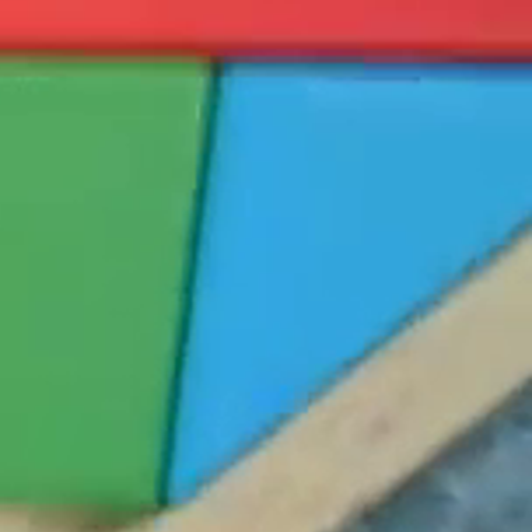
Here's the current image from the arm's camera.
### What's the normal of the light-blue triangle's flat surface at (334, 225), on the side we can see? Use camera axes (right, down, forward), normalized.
(0.31, 0.20, -0.93)

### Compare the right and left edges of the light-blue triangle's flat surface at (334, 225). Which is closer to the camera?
the left edge

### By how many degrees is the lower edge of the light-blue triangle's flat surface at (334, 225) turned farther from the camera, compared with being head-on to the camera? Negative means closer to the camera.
11

